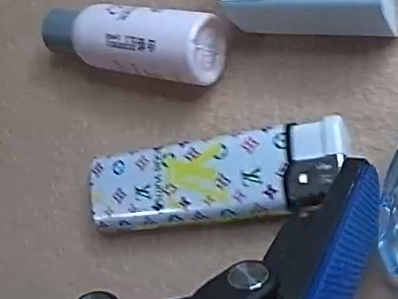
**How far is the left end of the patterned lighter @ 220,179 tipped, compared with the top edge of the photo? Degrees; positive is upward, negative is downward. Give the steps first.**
Ends: left 88,201; right 354,153
Result: -10

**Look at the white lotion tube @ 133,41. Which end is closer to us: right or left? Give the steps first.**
Ends: left 41,28; right 226,52
Axis, right to left (right, down, forward): x=-0.82, y=-0.15, z=0.56
Result: Right

